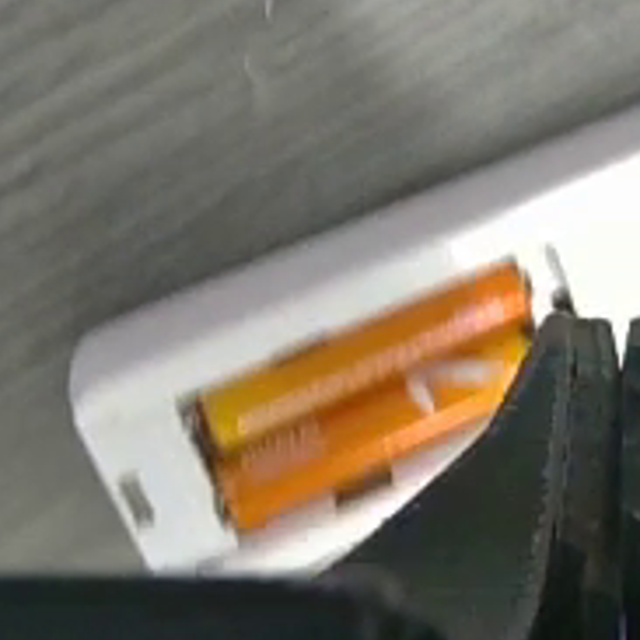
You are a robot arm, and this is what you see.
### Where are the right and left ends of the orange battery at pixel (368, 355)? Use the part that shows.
(527, 284) and (201, 429)

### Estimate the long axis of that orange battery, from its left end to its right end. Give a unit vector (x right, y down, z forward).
x=0.92, y=-0.40, z=-0.01

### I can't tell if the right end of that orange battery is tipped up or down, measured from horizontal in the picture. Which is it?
up

